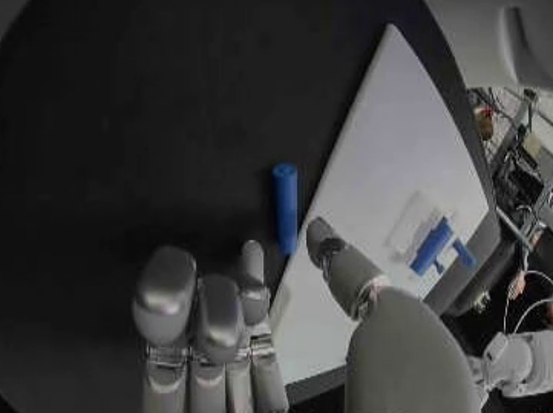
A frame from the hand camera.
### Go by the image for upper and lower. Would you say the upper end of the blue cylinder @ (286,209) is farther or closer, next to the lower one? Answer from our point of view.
closer

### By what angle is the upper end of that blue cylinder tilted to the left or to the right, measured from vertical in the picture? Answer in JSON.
{"direction": "left", "degrees": 1}

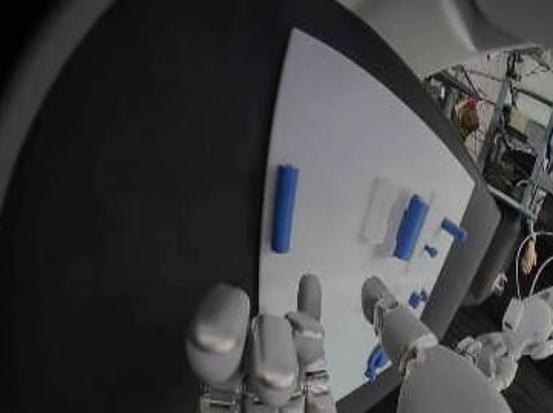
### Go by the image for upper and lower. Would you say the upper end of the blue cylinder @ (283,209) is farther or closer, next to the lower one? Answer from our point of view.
closer

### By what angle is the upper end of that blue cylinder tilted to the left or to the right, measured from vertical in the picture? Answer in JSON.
{"direction": "right", "degrees": 6}

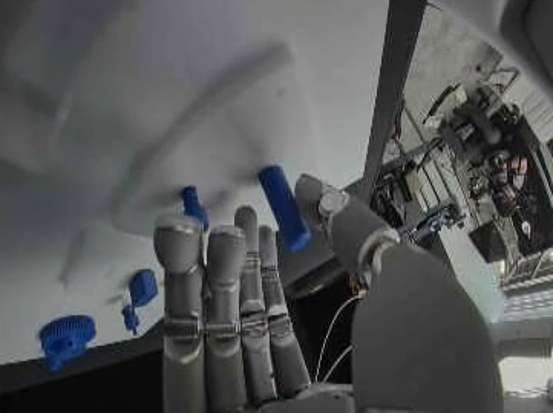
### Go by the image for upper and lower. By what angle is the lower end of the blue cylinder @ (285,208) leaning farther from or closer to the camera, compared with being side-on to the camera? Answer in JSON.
{"direction": "closer", "degrees": 27}

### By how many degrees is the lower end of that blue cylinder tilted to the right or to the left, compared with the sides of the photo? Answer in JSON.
{"direction": "right", "degrees": 24}

